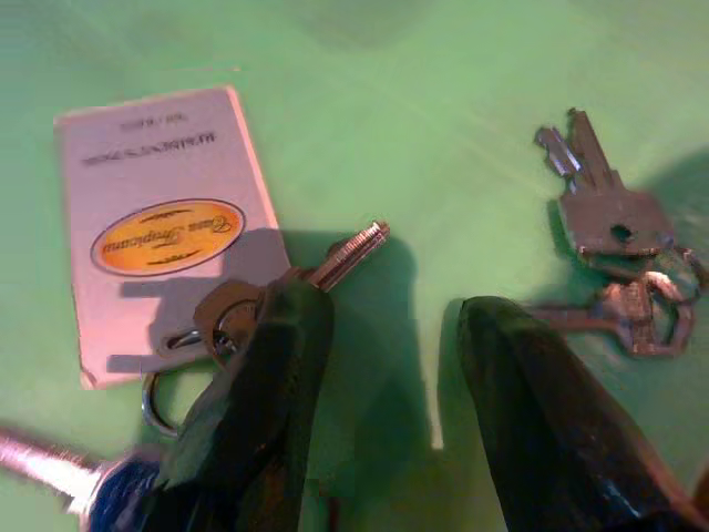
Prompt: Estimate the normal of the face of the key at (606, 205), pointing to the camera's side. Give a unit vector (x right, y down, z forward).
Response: (0.03, -0.52, -0.85)

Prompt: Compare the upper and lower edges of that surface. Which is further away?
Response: upper

